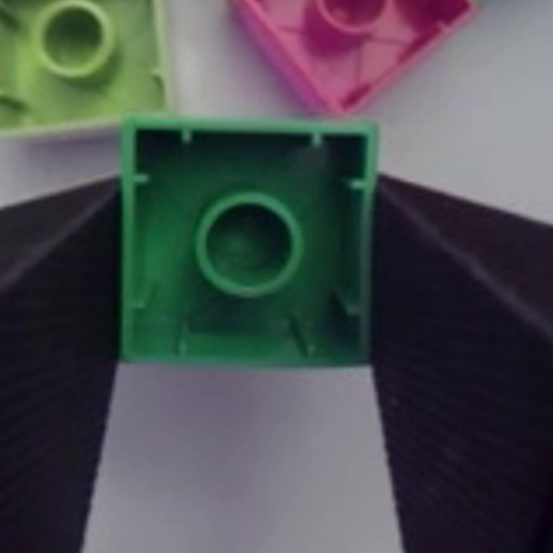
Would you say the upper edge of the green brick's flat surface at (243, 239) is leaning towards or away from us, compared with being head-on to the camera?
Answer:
towards
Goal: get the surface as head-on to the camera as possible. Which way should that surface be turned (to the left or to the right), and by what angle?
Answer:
turn it left by 1 degree
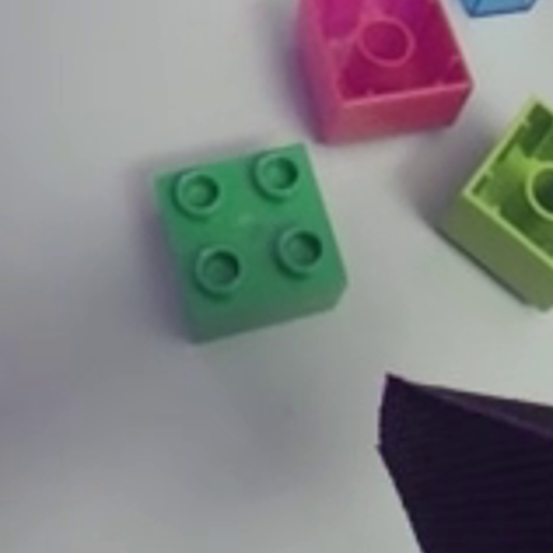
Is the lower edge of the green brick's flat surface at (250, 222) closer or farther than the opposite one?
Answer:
closer
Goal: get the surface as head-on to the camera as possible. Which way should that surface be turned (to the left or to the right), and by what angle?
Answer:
turn it left by 4 degrees
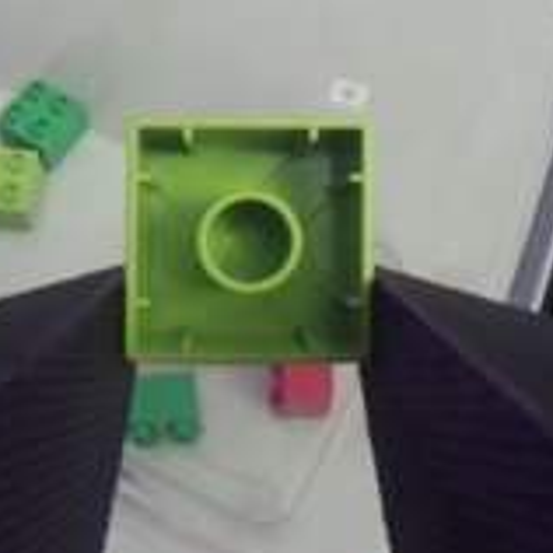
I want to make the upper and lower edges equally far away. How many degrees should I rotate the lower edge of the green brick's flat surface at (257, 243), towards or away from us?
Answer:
turn it away from us by 7 degrees
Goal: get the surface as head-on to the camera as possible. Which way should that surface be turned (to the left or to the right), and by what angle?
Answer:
turn it left by 3 degrees
